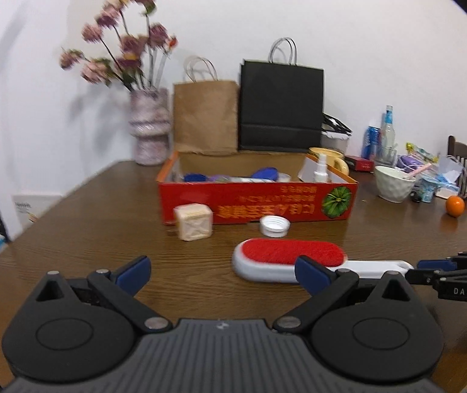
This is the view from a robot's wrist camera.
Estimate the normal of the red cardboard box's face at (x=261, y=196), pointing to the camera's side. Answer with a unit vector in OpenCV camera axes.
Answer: x=0.12, y=0.42, z=-0.90
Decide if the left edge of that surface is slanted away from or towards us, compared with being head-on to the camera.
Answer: towards
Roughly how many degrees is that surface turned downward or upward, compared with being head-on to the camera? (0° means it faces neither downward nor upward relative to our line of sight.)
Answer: 26° down
